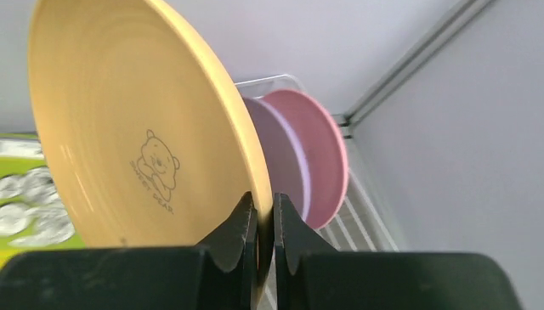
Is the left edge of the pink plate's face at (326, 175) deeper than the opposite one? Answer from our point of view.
yes
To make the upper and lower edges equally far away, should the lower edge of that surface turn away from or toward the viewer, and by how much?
turn it 3 deg toward the viewer
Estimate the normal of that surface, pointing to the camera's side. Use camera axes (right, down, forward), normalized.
(-0.82, -0.01, -0.57)
